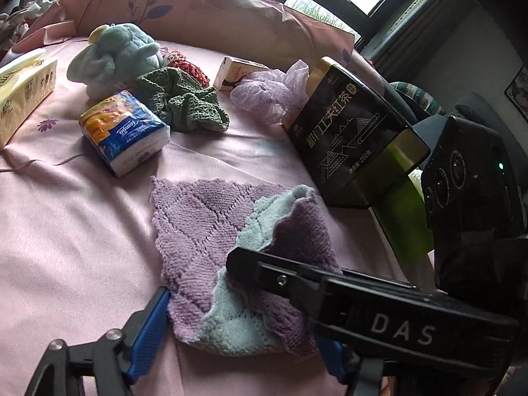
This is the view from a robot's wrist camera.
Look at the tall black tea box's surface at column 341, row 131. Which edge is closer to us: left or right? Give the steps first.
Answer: Normal (right, down, forward): (-0.84, -0.03, -0.54)
Result: right
